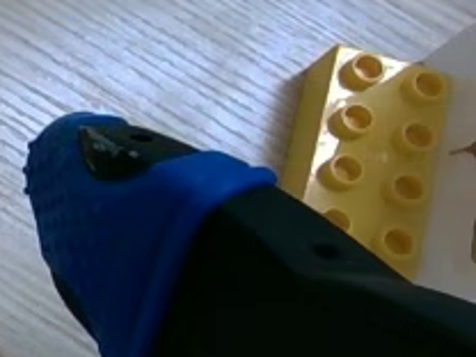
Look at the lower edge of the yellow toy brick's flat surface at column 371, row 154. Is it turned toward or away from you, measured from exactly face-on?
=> Toward.
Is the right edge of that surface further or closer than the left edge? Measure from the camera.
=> Further.
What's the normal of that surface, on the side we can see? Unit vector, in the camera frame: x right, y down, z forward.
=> [0.30, -0.25, -0.92]
